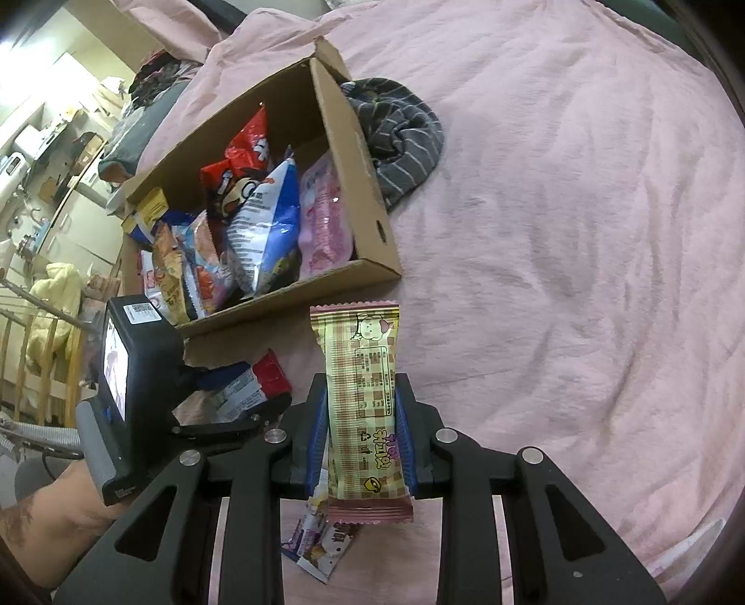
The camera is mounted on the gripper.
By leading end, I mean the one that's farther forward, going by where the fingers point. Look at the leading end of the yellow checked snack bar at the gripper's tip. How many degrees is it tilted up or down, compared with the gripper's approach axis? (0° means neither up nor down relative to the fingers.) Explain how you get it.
Ends: upper <356, 303>; lower <369, 524>
Axis, lower to upper (right, down, forward): x=-0.06, y=-0.97, z=0.25
Fingers: x=-0.04, y=-0.23, z=0.97
Result: Up by 62°
